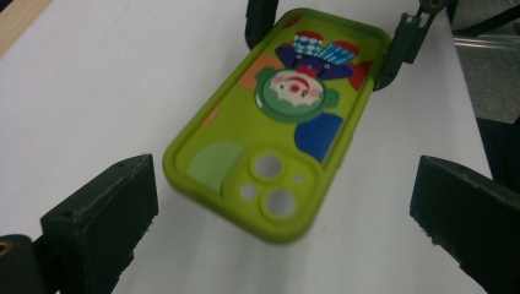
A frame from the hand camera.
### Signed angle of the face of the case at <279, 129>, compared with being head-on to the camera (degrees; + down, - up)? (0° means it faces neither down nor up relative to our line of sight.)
-36

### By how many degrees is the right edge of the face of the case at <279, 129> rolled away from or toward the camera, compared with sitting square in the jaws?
toward the camera by 1 degree

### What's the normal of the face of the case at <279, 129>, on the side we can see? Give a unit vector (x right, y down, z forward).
x=-0.03, y=-0.53, z=-0.85

